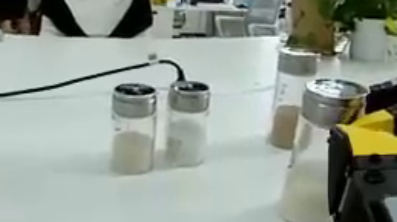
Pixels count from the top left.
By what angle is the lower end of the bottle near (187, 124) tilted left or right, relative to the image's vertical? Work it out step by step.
Ends: lower (184, 166); upper (189, 81)
Result: left by 4 degrees
